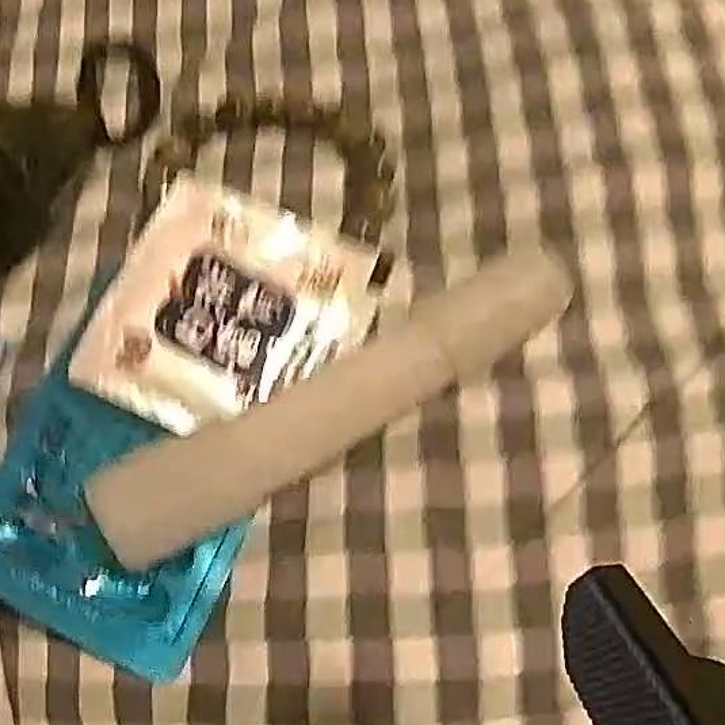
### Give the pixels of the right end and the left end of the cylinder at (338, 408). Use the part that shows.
(566, 269) and (106, 542)

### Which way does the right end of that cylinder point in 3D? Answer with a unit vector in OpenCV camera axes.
x=0.83, y=-0.49, z=0.28

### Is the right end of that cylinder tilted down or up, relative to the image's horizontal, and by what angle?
Up by 31 deg

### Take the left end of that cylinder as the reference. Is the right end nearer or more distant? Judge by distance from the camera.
More distant

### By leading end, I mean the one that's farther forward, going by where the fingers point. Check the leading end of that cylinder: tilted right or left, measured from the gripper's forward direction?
Right

